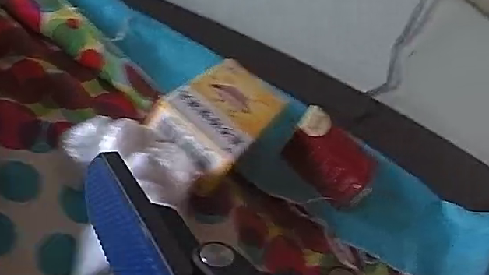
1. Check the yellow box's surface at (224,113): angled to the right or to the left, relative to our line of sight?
Right
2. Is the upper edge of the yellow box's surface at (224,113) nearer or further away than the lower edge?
Further away
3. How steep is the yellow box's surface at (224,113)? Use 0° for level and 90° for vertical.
4 degrees
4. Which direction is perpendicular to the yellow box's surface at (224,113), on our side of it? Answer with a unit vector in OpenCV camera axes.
x=0.48, y=-0.68, z=-0.55
